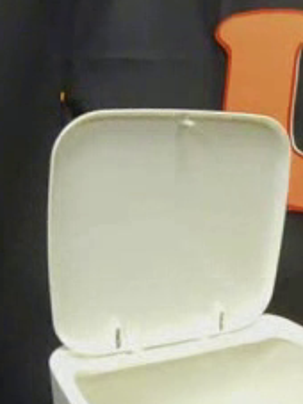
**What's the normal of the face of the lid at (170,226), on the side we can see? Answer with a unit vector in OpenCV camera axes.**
x=0.43, y=0.20, z=-0.88

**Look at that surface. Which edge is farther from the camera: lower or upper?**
the lower edge

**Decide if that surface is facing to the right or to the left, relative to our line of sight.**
to the right

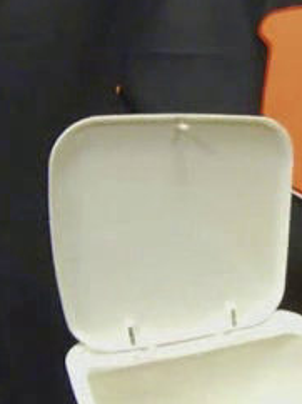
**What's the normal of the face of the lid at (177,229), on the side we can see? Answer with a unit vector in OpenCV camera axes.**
x=0.29, y=0.22, z=-0.93

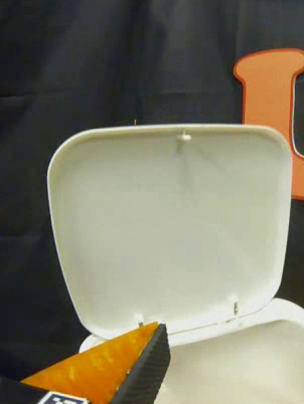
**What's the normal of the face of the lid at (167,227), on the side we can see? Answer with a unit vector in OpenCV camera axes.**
x=0.25, y=0.25, z=-0.94

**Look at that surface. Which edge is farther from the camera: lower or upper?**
the lower edge

